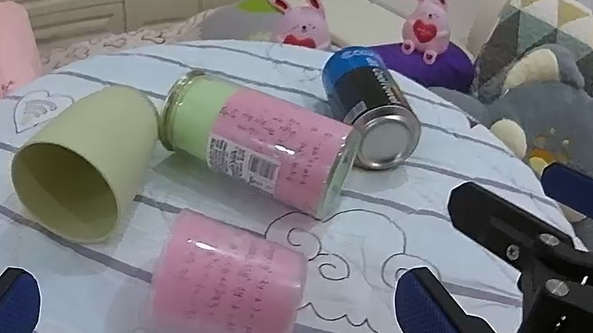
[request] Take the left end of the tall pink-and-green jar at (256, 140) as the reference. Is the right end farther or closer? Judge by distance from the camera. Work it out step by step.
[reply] Ends: right (346, 181); left (166, 99)
Axis, left to right (right, down, forward): [0.88, 0.41, -0.24]
Result: Closer.
